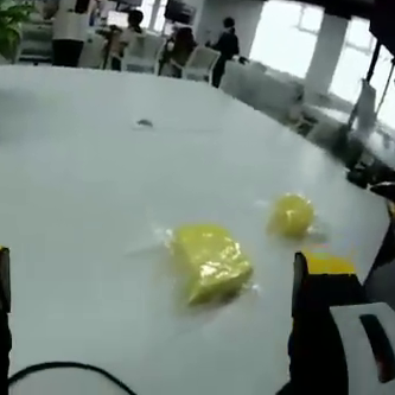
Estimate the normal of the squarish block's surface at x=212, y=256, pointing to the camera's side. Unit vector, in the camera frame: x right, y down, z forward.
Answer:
x=0.34, y=-0.74, z=-0.58
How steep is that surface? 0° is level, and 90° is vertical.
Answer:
2°.
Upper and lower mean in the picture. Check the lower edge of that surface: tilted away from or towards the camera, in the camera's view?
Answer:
Towards.
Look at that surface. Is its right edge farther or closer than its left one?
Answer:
Farther.
